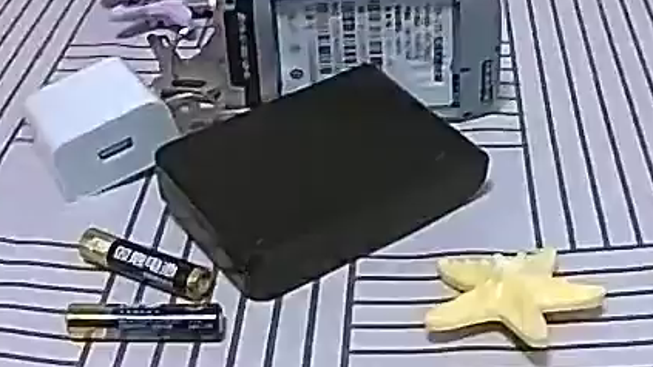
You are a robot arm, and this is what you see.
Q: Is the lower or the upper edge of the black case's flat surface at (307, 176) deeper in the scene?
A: Upper.
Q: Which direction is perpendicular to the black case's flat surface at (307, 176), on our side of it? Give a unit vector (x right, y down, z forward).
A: (0.00, -0.73, -0.68)
